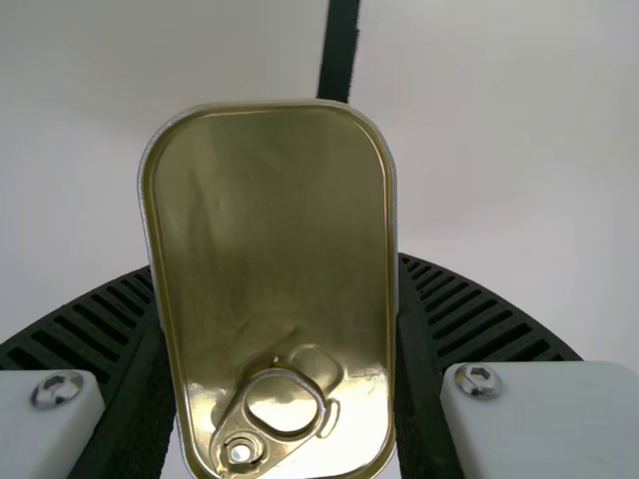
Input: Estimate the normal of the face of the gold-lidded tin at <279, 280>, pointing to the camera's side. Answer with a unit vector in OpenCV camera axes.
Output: [0.09, 0.11, -0.99]
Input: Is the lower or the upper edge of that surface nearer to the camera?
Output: the upper edge
